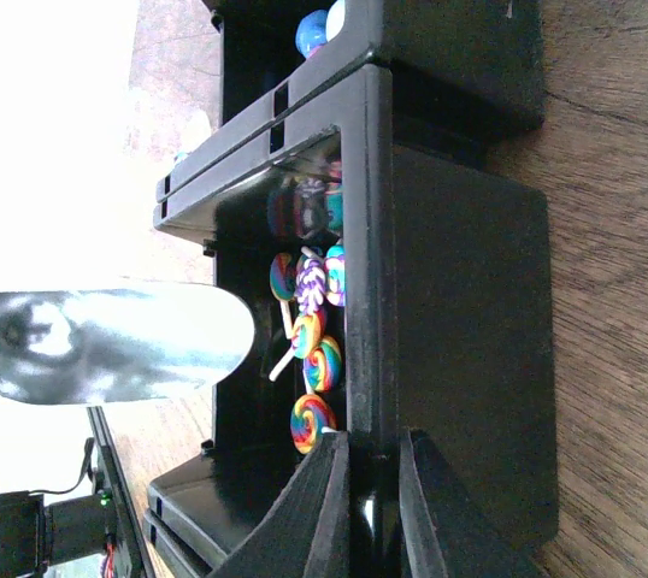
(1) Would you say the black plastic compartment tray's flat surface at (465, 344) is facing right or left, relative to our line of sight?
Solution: Right.
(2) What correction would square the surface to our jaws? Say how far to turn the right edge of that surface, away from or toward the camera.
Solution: Turn it toward the camera by 43 deg.
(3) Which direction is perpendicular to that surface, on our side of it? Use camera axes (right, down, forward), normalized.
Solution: x=0.60, y=-0.06, z=-0.80
